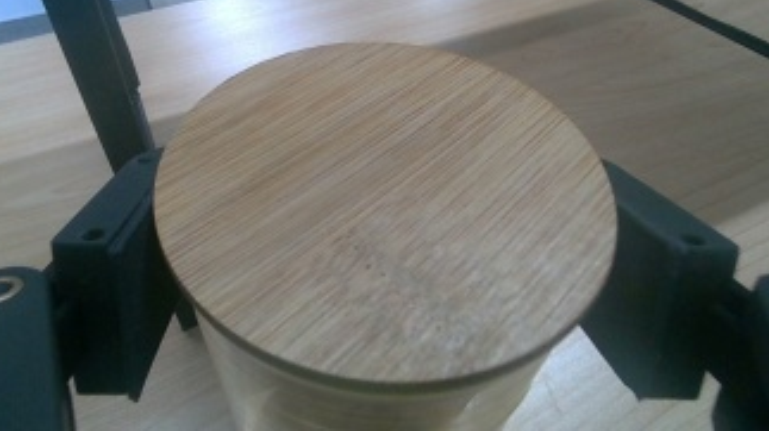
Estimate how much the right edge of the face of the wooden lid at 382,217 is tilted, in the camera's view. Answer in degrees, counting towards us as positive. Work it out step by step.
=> Normal (right, down, forward): x=0.10, y=-0.62, z=-0.78
Result: -7
